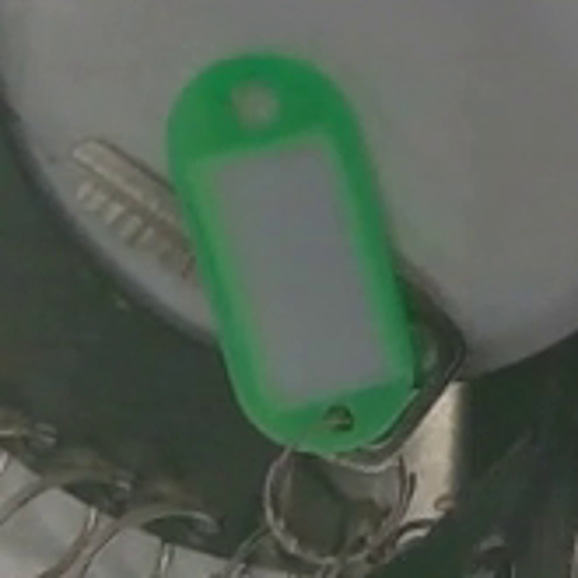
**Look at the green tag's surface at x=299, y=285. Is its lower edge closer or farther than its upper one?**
farther

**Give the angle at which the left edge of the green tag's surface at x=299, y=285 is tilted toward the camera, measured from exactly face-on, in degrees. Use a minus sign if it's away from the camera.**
-10

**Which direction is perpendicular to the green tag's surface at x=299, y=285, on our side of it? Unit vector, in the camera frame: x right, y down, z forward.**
[-0.17, 0.24, -0.96]

